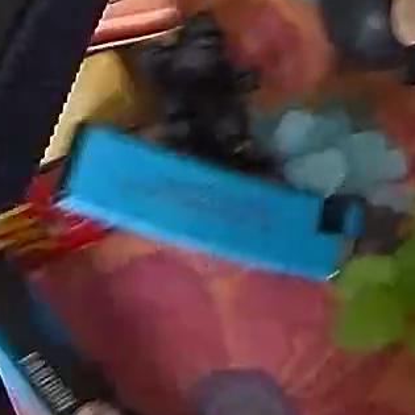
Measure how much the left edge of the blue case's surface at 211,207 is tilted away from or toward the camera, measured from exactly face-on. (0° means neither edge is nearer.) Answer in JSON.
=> {"direction": "toward", "degrees": 17}
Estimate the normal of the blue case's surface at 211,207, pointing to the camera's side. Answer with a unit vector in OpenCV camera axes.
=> x=0.29, y=0.02, z=-0.96
